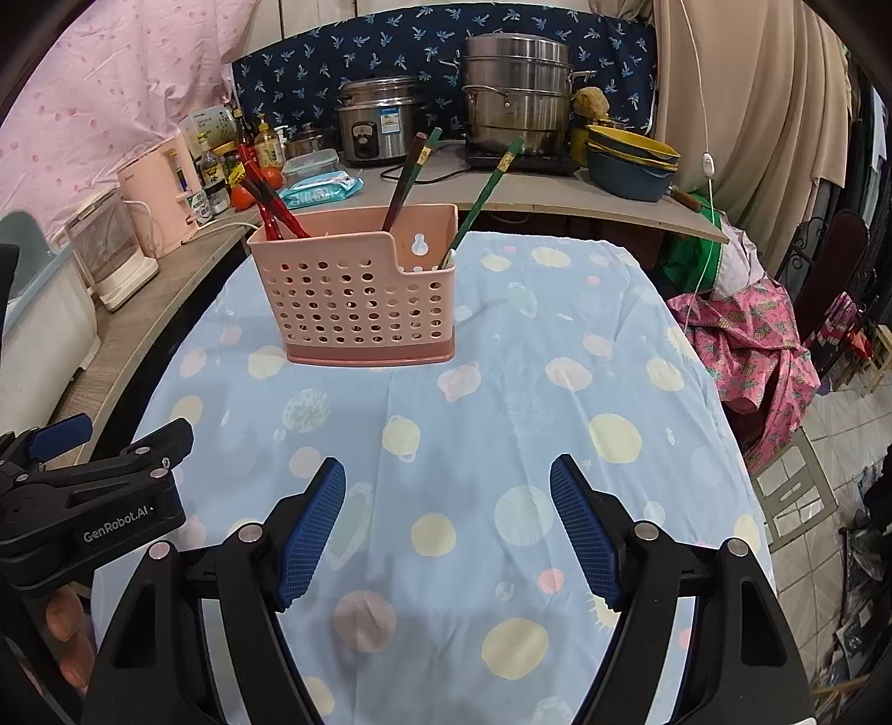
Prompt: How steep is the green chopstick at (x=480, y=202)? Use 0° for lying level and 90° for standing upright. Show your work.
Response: Ends: upper (x=521, y=137); lower (x=439, y=270)
Axis, lower to upper (right, down, forward): x=0.49, y=-0.77, z=-0.41
Up: x=-0.02, y=-0.66, z=-0.75
Result: 54°

